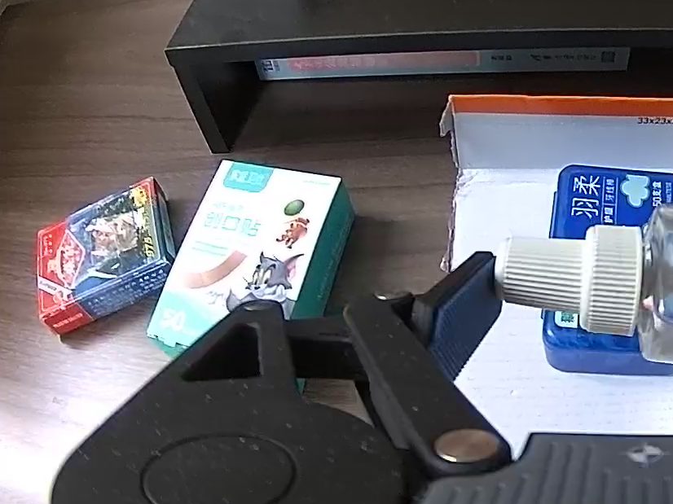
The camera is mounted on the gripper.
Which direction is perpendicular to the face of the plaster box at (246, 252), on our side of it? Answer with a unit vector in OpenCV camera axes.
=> (-0.25, -0.53, -0.81)
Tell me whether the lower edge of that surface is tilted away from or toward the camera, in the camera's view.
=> toward
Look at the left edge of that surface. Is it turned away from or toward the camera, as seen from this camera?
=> away
